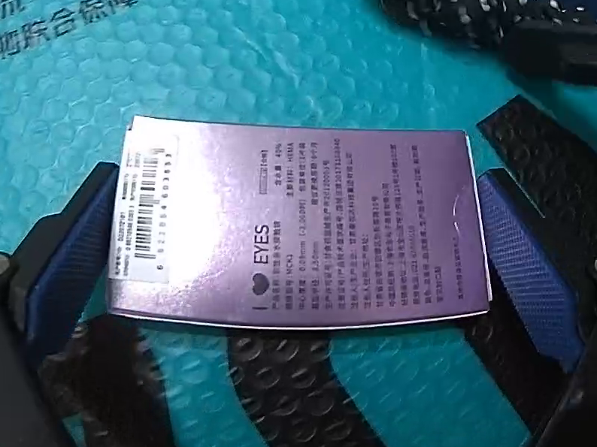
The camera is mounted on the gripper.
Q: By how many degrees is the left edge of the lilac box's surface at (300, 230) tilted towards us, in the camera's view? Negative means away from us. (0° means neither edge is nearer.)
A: 6
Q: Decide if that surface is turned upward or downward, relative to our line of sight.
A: Up.
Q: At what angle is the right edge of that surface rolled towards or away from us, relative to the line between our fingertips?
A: 5° away.
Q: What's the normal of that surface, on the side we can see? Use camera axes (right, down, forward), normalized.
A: x=0.10, y=-0.19, z=-0.98
